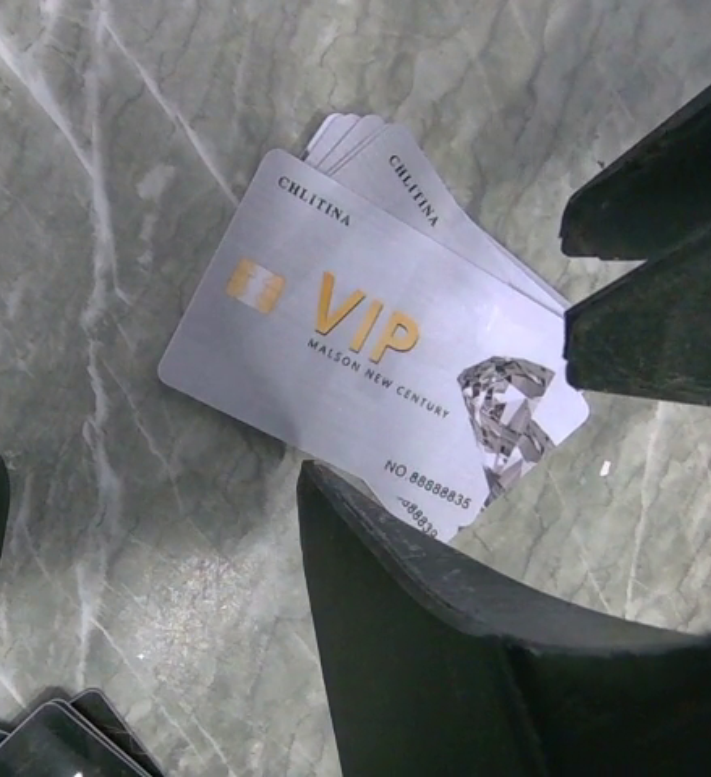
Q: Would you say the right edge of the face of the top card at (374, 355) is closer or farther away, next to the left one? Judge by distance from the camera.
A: farther away
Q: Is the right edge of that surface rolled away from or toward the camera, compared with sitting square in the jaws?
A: away
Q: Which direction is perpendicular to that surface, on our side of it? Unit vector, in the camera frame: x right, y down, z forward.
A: [0.40, 0.18, -0.90]
